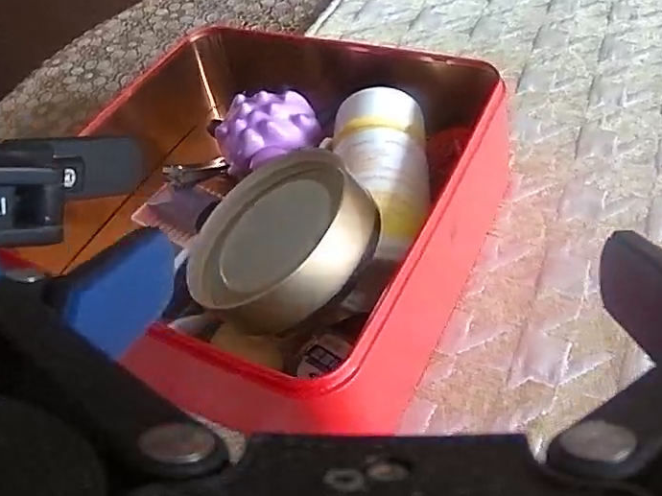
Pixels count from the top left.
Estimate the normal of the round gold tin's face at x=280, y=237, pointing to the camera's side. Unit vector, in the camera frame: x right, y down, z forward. x=-0.61, y=-0.59, z=-0.53
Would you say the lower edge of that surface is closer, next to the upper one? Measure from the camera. yes
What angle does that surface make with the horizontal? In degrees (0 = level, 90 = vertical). 27°
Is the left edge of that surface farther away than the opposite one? yes
